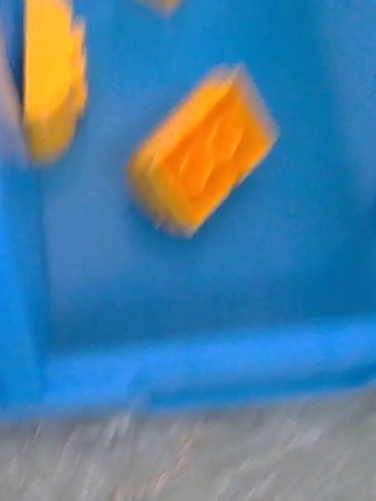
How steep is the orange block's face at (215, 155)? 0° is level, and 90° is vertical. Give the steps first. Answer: Normal (right, down, forward): [0.43, -0.09, -0.90]
Up: [0.10, -0.41, -0.91]
Result: 26°
